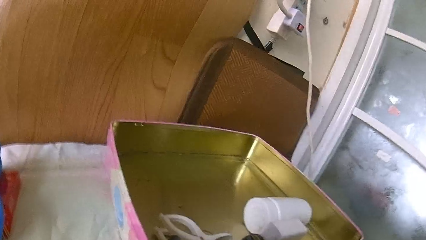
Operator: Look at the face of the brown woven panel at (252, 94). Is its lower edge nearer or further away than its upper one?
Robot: Further away
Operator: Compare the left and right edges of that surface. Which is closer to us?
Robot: Left
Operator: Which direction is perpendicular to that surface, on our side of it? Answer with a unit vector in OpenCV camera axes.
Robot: x=0.43, y=0.41, z=-0.81
